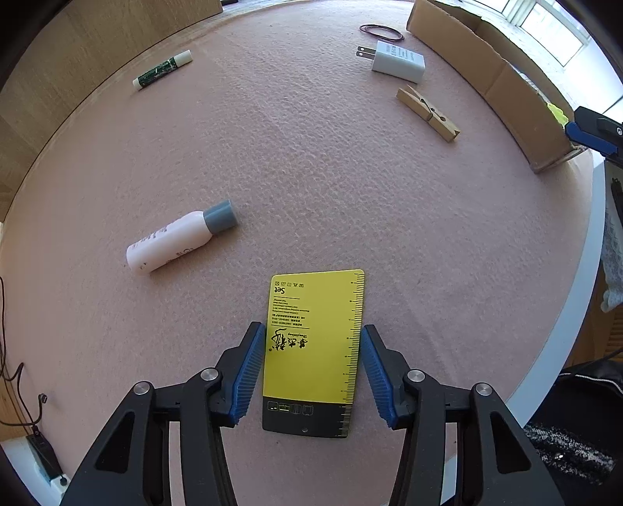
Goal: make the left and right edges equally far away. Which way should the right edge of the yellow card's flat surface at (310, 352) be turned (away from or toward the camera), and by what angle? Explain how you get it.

Normal (right, down, forward): (-0.05, -0.24, -0.97)
Result: Turn it away from the camera by 3 degrees.

